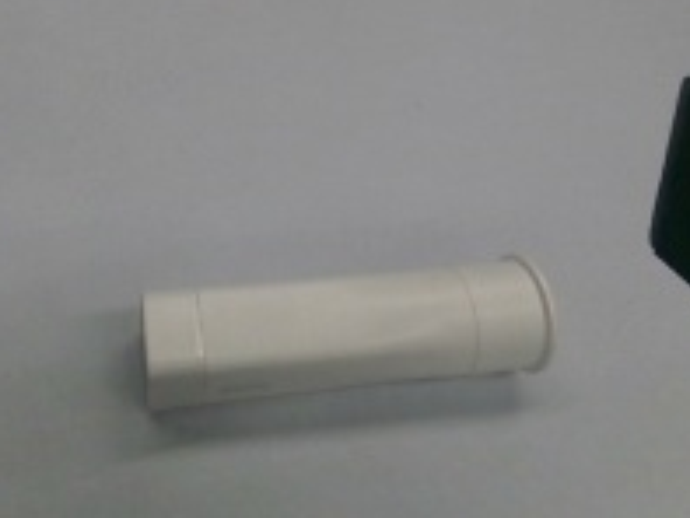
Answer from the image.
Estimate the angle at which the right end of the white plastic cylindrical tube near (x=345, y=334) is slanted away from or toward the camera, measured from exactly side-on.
Away from the camera by 17°
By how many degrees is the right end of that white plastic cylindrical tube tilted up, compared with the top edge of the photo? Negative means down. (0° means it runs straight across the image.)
6
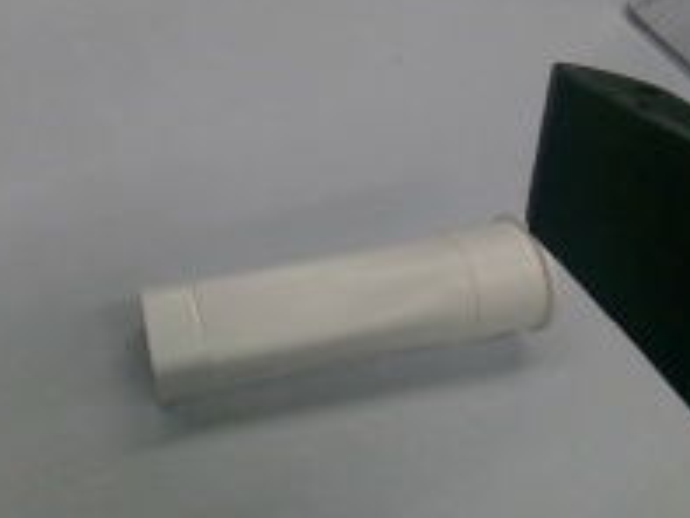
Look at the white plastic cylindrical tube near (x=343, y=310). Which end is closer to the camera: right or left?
The left end
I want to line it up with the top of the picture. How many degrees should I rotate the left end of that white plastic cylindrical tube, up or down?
Turn it up by 11°
